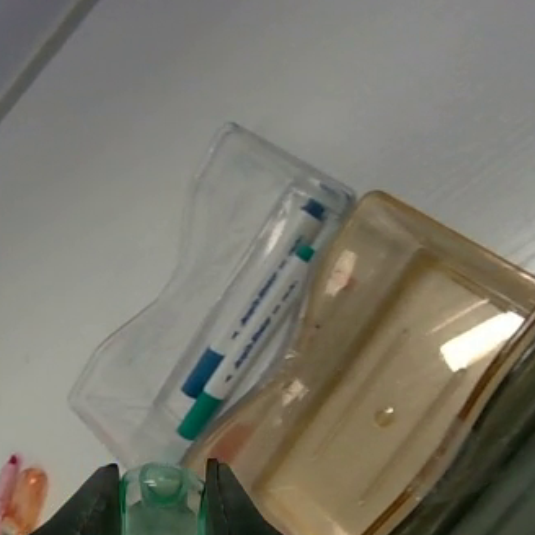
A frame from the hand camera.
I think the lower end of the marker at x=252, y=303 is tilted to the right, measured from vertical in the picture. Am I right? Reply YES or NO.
NO
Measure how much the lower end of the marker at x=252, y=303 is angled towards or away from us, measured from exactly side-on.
10 degrees away
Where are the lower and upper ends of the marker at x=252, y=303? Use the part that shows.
x=187, y=396 and x=321, y=204
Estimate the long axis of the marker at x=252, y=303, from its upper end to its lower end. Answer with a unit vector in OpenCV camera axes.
x=-0.56, y=0.82, z=0.11
